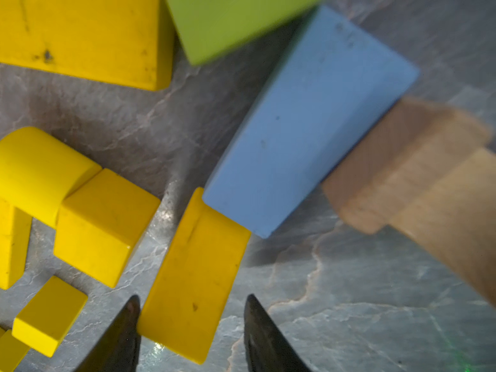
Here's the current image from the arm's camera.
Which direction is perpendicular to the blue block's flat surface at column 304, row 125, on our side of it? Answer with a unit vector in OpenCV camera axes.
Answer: x=0.03, y=0.47, z=-0.88
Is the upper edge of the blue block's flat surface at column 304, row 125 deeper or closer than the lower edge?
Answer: closer
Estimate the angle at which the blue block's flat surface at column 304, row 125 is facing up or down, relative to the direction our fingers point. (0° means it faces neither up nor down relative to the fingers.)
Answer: 3° down
